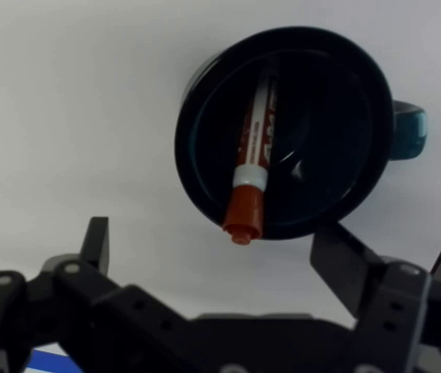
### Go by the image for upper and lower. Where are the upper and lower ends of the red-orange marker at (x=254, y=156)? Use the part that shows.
(x=269, y=64) and (x=239, y=244)

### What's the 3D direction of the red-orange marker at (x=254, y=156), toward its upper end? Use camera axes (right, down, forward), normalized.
x=0.17, y=-0.88, z=0.44

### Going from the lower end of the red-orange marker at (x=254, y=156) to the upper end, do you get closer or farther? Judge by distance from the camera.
farther

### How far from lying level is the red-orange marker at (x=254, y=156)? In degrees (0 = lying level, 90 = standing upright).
44°

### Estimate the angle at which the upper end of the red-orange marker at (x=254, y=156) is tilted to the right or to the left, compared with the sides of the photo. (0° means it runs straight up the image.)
right by 9°

